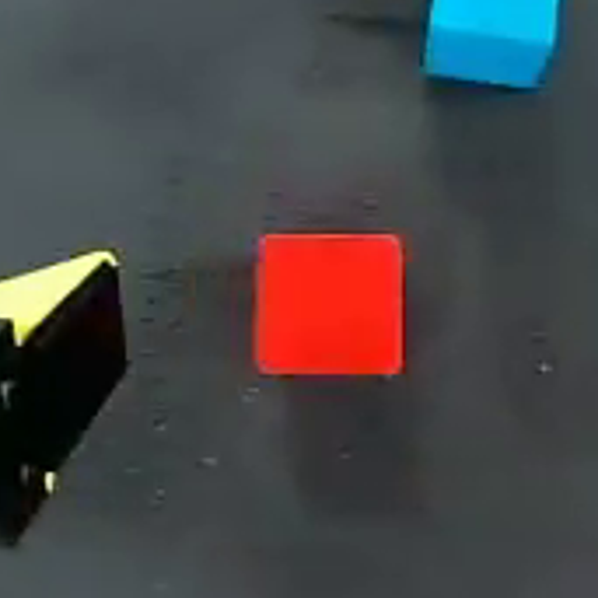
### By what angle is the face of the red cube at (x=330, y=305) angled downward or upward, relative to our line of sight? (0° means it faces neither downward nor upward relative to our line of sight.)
Up by 5°.

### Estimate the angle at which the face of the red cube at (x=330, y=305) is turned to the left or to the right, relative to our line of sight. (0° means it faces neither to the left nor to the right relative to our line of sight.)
Left by 5°.

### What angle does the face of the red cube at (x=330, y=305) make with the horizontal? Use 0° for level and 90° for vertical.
2°.

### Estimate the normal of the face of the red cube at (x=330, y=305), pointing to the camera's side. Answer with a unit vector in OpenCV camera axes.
[-0.12, -0.09, -0.99]

